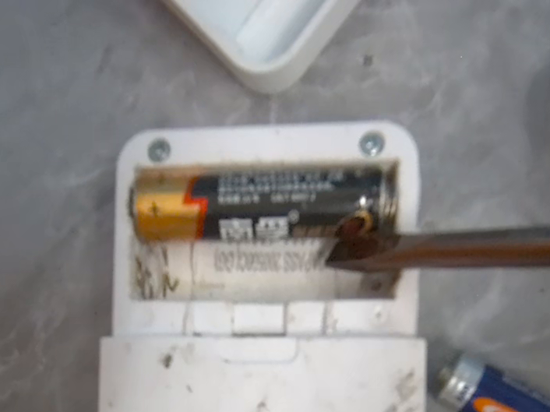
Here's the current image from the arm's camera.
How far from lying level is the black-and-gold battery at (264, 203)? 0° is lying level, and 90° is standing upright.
3°
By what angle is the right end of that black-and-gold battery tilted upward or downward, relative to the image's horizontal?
up by 1°
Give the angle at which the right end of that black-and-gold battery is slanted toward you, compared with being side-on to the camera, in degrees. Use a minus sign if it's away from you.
7
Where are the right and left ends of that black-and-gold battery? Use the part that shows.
(396, 202) and (132, 205)
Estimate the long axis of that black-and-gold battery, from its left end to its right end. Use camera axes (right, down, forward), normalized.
x=1.00, y=0.00, z=-0.10
